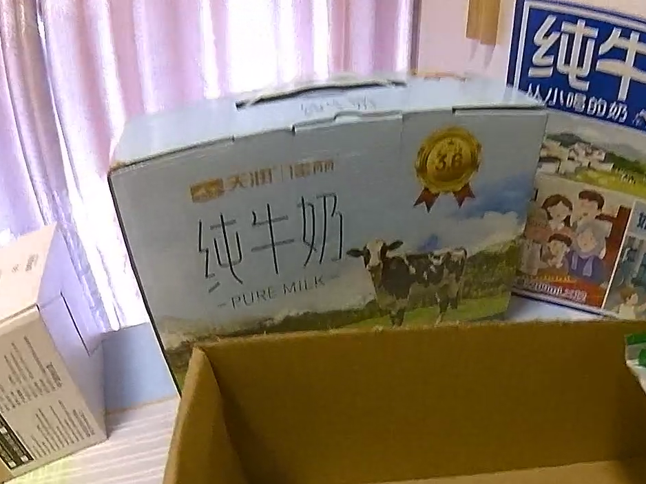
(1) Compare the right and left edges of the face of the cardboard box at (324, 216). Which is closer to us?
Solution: The left edge.
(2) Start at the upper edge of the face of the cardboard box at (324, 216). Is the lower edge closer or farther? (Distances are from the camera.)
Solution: Farther.
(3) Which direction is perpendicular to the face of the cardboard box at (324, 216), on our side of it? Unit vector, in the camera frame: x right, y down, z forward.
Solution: (0.26, 0.46, -0.85)
